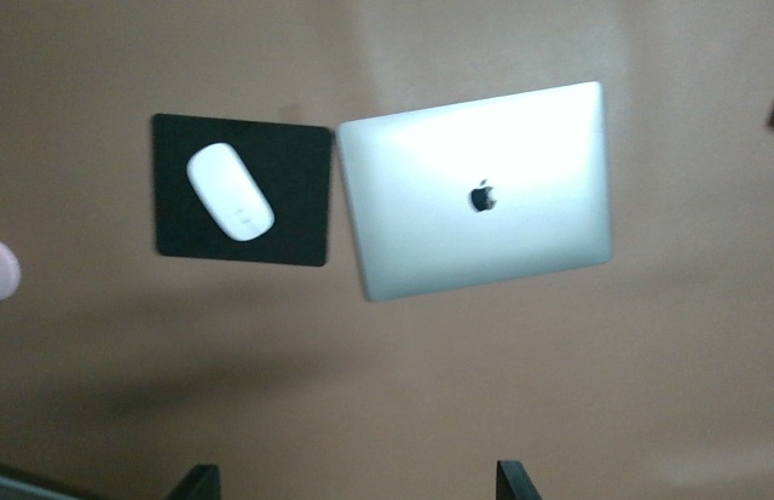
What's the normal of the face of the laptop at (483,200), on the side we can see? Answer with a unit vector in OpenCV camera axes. [0.03, 0.13, -0.99]
